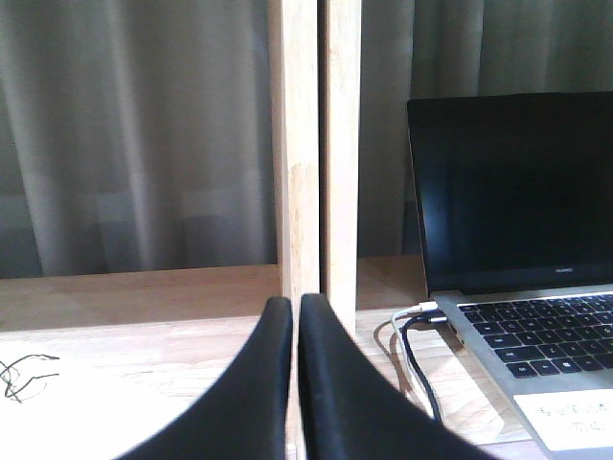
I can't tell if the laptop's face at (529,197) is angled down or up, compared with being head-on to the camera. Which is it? up
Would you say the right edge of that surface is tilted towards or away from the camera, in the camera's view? away from the camera
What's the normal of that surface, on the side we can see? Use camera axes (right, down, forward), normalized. x=0.09, y=-0.09, z=-0.99
